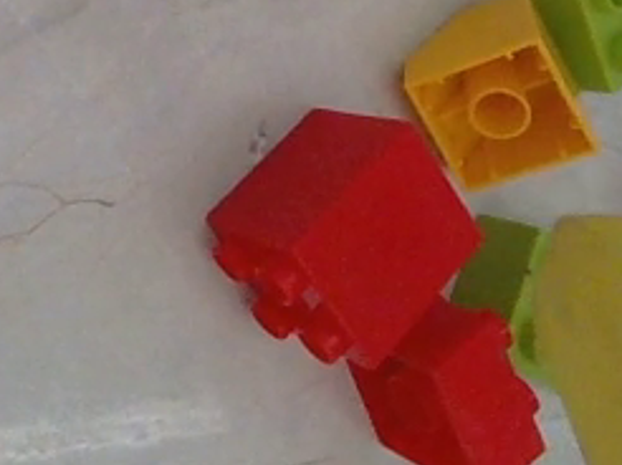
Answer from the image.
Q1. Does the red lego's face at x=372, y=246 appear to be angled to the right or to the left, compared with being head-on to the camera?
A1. Right

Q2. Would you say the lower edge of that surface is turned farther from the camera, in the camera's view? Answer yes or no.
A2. Yes

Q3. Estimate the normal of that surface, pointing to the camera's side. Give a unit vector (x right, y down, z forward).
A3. (0.57, 0.15, -0.81)

